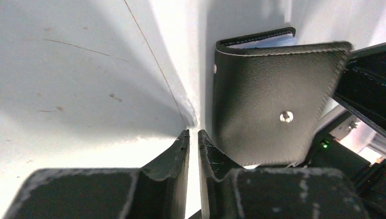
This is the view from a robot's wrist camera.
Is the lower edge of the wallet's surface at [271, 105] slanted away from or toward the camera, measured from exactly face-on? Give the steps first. Normal (right, down, forward): x=0.07, y=0.56, z=-0.82
Result: Away
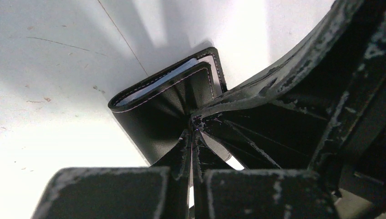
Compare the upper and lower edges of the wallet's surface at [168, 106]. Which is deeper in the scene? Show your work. Normal (right, down, forward): x=0.50, y=0.42, z=-0.76
Result: Lower
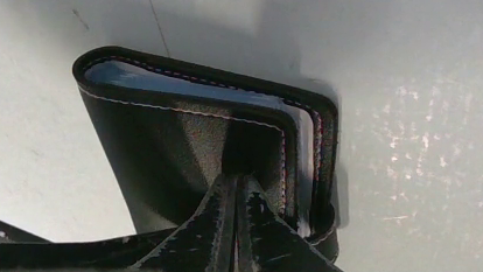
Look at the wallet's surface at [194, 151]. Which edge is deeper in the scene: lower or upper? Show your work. Normal (right, down, forward): x=-0.36, y=0.66, z=-0.66
Result: Lower
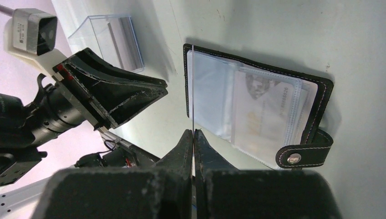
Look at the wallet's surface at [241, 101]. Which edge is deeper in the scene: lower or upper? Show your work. Normal (right, down, forward): x=-0.75, y=0.35, z=-0.57
Result: Lower
